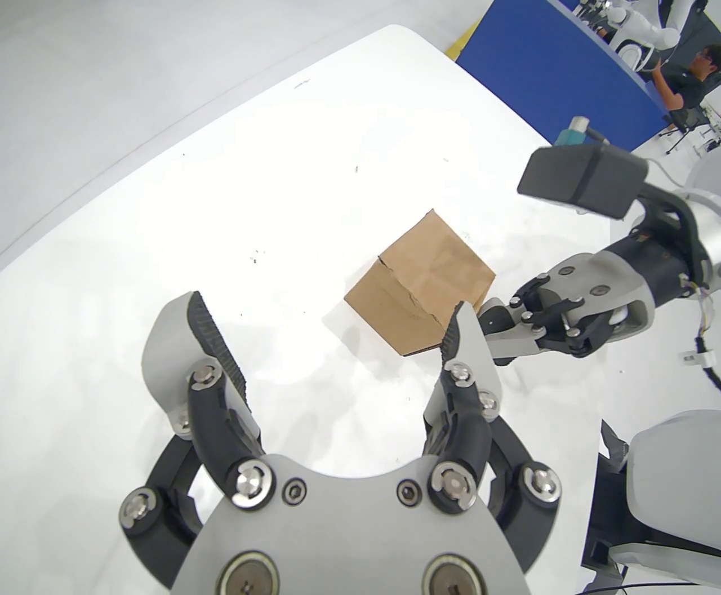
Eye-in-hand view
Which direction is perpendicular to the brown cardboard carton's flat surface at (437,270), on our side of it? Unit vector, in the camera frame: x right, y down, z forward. (0.35, -0.35, -0.87)
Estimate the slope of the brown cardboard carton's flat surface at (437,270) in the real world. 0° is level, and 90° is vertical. 1°
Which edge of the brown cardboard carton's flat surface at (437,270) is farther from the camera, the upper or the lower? upper
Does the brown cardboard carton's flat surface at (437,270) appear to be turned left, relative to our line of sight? no
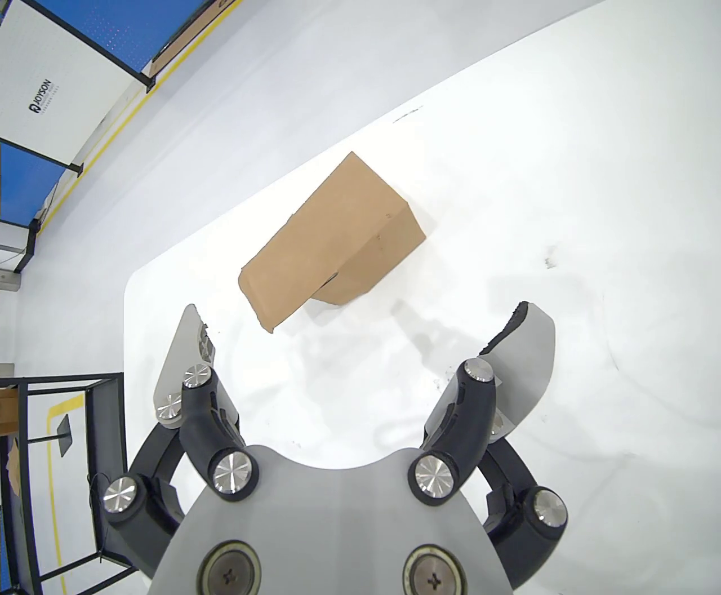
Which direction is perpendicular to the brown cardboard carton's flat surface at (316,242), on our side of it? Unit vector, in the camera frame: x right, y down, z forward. (-0.40, -0.12, -0.91)
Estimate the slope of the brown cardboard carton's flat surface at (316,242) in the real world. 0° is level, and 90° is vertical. 1°
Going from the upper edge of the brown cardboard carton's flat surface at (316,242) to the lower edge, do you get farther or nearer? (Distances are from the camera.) nearer
